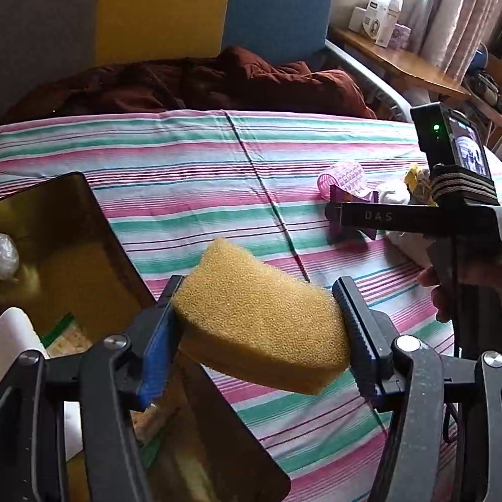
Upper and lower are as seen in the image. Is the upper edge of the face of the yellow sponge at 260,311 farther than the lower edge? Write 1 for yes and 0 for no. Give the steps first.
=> Normal (right, down, forward): [0.13, -0.63, -0.77]
Result: 1
